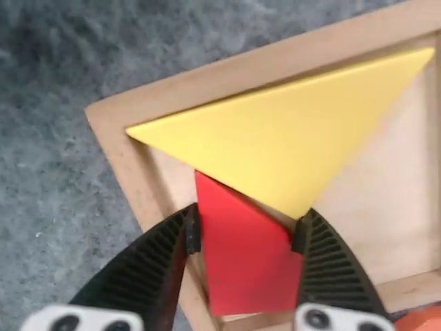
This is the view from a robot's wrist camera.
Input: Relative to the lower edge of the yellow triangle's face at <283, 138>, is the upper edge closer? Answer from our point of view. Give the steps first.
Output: Normal (right, down, forward): (0.05, 0.44, -0.90)
Result: Yep
